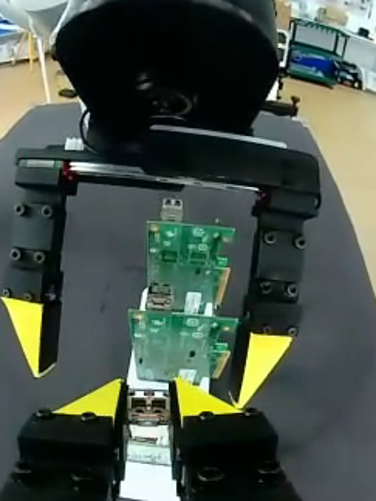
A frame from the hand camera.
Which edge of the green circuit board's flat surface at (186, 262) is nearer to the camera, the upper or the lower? Upper
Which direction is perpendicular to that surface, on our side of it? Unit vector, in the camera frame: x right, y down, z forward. (-0.06, 0.71, -0.70)
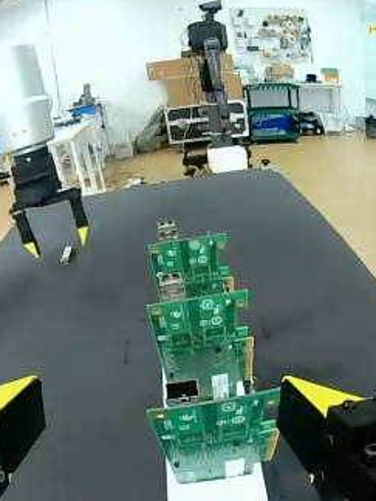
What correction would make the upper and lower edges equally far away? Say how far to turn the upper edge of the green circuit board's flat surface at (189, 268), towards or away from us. Turn it away from us by 33°
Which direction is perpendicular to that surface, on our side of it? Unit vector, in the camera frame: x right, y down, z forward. (0.07, 0.50, -0.86)
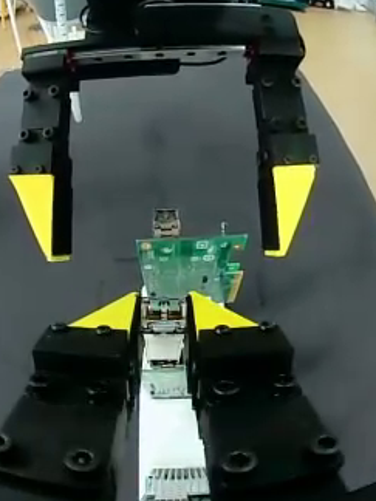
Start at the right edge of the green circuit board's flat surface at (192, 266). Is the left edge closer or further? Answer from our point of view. Closer
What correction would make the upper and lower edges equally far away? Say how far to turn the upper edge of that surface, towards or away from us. Turn it away from us by 56°
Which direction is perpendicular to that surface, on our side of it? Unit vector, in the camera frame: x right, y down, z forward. (0.07, 0.80, -0.60)
